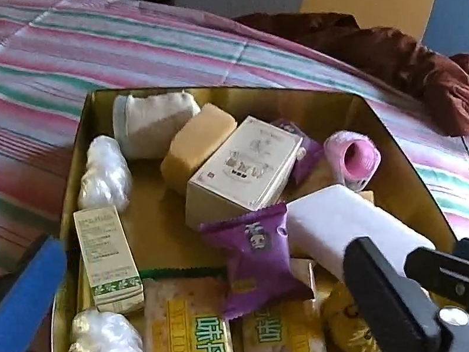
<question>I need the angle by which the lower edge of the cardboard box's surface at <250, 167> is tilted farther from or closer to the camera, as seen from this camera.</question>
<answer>Closer by 47°</answer>
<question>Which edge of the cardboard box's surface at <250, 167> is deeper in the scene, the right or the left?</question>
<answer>Right</answer>
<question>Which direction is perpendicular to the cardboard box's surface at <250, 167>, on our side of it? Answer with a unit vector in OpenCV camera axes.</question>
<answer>x=0.12, y=-0.71, z=-0.69</answer>
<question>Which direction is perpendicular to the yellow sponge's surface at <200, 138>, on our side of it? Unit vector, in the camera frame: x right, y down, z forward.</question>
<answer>x=0.12, y=-0.66, z=-0.74</answer>
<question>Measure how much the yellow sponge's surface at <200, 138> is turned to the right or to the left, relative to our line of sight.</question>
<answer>Right by 5°</answer>
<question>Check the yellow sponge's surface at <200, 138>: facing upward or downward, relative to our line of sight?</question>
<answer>Up</answer>
